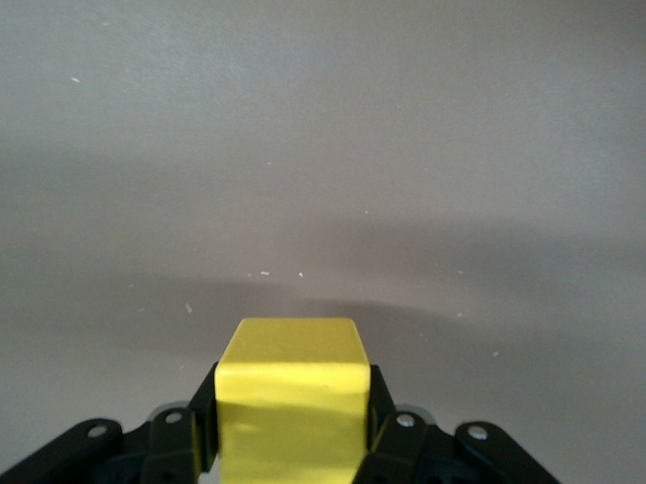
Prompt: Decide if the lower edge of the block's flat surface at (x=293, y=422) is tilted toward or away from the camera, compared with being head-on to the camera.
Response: Away from the camera

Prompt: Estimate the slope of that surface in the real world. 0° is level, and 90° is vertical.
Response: 8°

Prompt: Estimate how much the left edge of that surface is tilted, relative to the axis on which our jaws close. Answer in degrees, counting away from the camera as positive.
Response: -3

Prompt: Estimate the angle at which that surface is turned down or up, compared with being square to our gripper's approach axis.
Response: Down by 1°

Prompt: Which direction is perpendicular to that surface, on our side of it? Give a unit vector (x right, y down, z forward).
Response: x=0.06, y=0.13, z=-0.99

